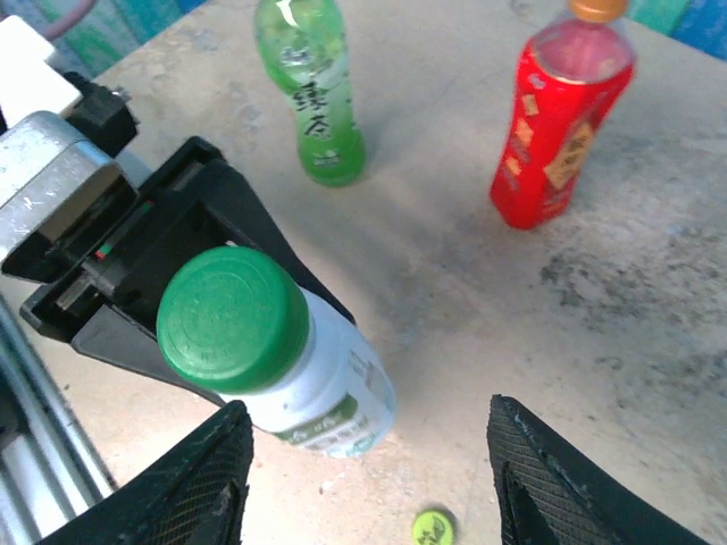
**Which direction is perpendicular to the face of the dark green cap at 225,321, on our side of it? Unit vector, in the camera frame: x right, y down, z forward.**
[-0.13, -0.31, -0.94]

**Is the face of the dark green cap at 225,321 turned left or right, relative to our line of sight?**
Left.

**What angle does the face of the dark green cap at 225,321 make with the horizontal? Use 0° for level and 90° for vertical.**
6°.

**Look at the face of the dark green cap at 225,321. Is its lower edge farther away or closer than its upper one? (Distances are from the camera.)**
Closer.

